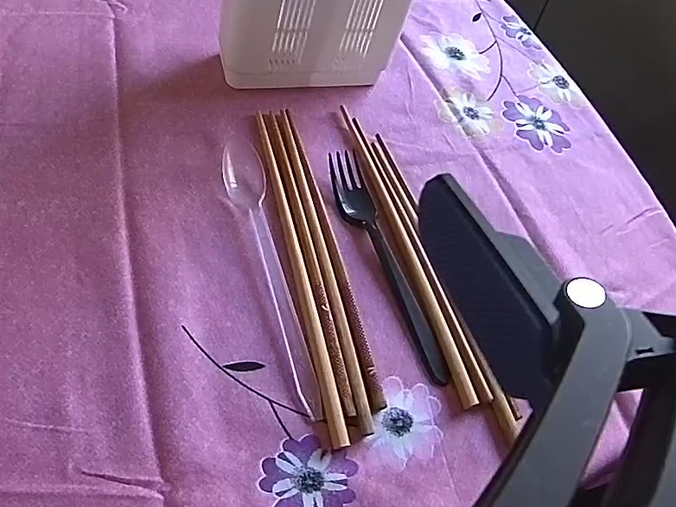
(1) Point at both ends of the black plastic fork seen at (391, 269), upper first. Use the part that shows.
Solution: (331, 153) and (446, 384)
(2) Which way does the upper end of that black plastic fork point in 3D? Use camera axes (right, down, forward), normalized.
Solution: (-0.39, -0.84, 0.37)
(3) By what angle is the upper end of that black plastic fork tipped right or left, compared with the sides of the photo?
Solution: 26° left.
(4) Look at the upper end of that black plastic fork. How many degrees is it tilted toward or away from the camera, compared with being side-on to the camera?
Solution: 19° away.
